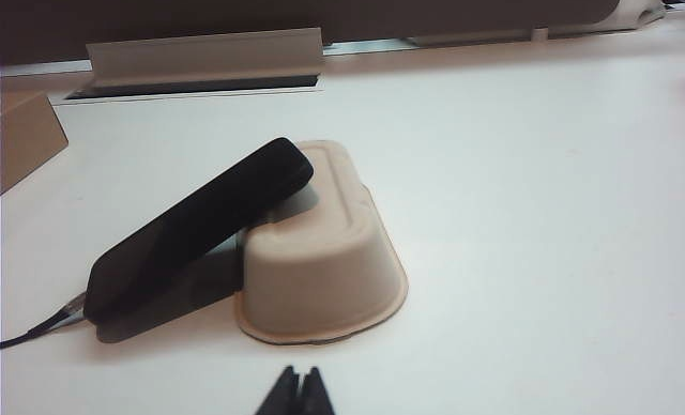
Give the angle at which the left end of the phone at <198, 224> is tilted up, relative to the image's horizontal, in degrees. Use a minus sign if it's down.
-36
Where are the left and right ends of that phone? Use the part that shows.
<80, 310> and <300, 150>
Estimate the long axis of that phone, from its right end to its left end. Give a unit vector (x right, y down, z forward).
x=-0.80, y=0.60, z=-0.08
